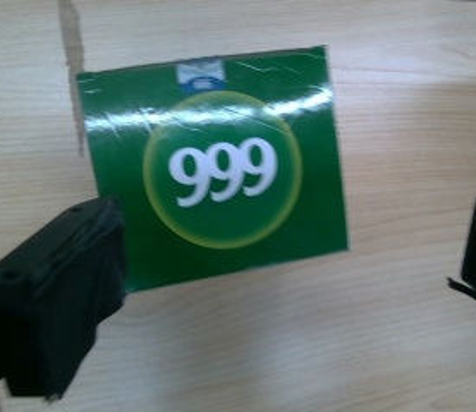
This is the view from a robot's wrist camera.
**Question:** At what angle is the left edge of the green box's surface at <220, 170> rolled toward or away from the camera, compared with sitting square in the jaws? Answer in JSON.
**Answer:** {"direction": "toward", "degrees": 10}

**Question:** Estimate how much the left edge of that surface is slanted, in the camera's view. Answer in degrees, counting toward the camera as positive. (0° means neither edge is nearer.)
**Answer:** 4

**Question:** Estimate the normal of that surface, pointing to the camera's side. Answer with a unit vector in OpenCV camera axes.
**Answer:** x=0.12, y=0.11, z=-0.99

